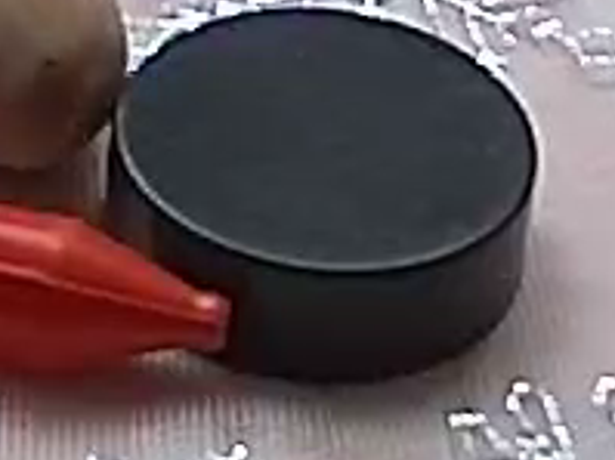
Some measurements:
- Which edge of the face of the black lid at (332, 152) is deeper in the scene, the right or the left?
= right
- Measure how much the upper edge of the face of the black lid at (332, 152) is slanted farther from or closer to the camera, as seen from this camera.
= farther by 51°
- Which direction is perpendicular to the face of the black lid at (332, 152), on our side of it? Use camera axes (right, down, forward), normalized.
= [0.10, -0.75, -0.66]
